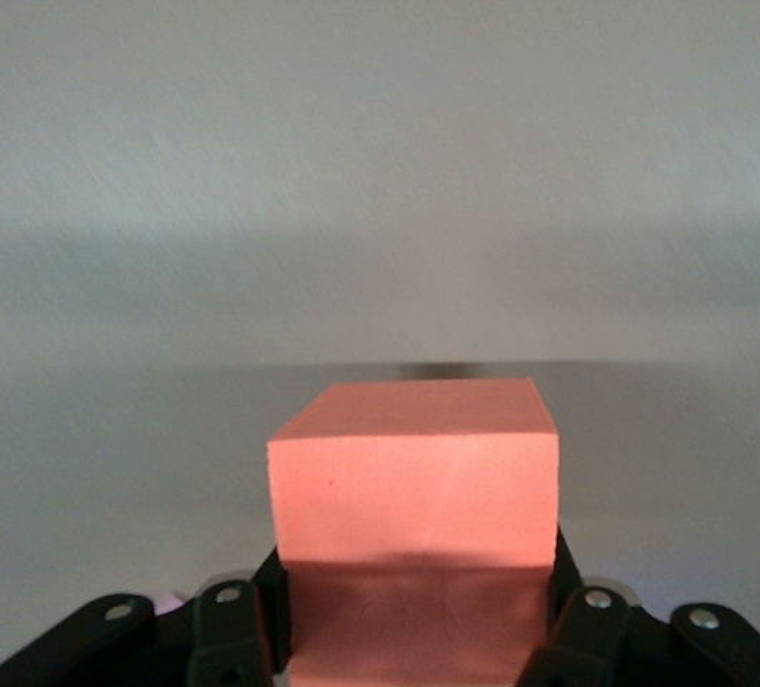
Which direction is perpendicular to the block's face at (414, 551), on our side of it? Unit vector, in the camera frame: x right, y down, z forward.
x=-0.15, y=0.16, z=-0.98

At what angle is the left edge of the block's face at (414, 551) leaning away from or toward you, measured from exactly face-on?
6° away from me

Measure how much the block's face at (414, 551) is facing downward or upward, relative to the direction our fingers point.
5° downward

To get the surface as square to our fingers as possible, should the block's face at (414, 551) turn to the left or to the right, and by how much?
turn it 1° to the right

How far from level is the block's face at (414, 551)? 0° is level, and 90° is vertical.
3°

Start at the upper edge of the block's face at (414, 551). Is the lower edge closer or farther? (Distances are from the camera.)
farther

